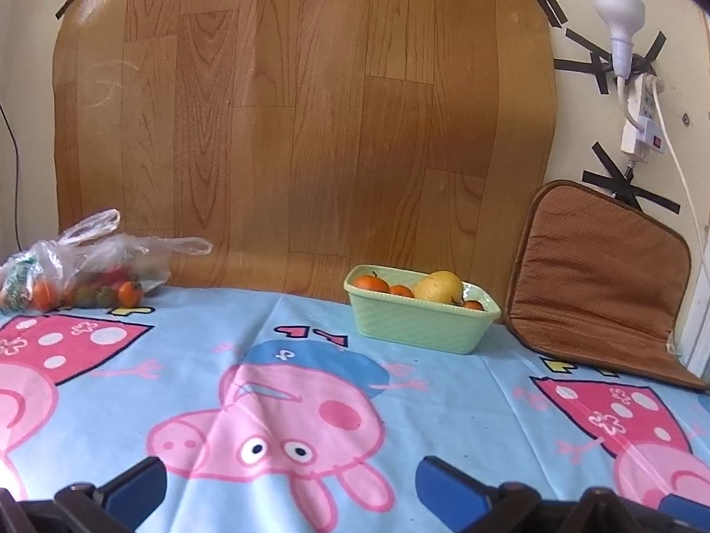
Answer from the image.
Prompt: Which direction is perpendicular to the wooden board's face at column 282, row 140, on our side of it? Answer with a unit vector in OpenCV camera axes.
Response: [-0.04, 0.29, -0.96]

